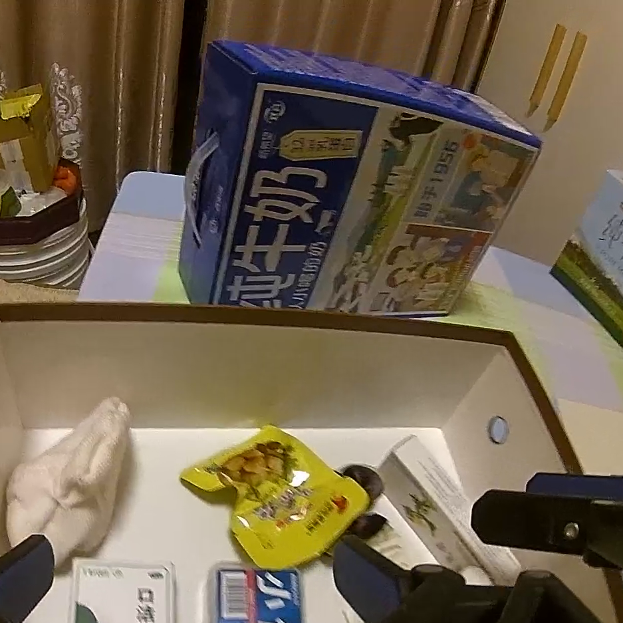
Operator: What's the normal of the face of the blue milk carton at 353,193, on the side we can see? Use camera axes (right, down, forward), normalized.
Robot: (0.38, 0.69, -0.62)
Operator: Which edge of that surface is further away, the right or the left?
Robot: the right edge
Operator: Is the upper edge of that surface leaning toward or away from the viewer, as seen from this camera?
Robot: toward the viewer
